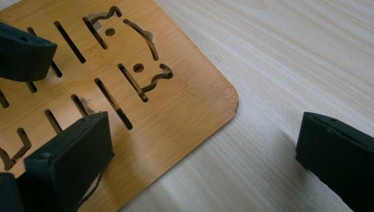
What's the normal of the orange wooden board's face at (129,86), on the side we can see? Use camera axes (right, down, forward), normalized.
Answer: x=0.02, y=-0.30, z=-0.95
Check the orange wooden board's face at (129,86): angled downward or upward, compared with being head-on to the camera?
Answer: Up.
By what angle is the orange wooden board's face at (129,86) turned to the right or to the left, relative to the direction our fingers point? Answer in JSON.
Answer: {"direction": "right", "degrees": 1}
